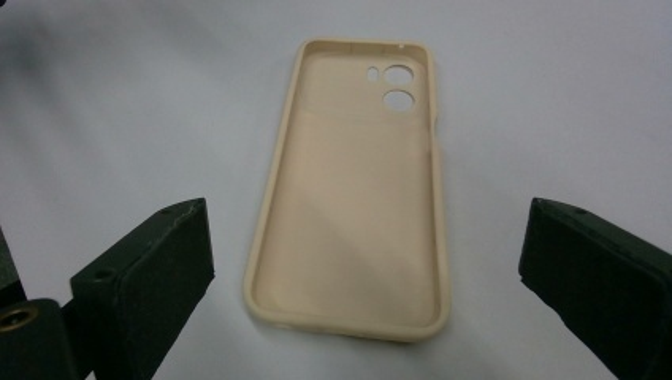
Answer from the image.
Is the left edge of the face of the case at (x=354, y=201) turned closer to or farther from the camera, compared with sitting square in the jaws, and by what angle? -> 0 deg.
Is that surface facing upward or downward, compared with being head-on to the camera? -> Upward.
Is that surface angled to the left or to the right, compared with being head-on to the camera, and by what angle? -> 3 deg to the right.
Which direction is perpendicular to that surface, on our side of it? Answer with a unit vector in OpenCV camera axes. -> [0.01, -0.51, -0.86]
